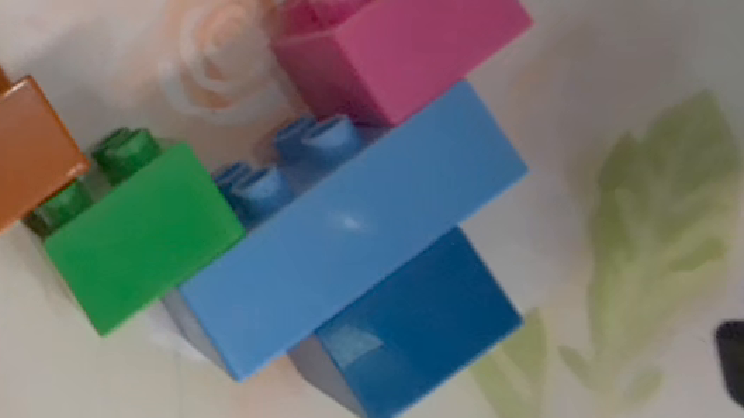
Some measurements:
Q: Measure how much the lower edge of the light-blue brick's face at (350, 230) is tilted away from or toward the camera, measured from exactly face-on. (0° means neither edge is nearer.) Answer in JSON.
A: {"direction": "away", "degrees": 8}
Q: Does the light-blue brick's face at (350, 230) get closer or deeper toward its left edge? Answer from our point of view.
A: closer
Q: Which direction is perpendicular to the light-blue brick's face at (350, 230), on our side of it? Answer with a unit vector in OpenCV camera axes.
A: (0.45, 0.11, -0.89)
